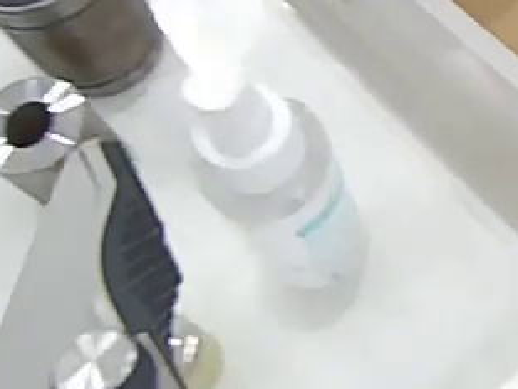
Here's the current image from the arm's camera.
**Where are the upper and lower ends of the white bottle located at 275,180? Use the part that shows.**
207,68 and 342,288

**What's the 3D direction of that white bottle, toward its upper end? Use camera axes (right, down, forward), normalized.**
[-0.30, -0.47, -0.83]

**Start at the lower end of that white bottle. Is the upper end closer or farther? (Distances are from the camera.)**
closer

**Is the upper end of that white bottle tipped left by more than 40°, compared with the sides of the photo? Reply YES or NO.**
NO

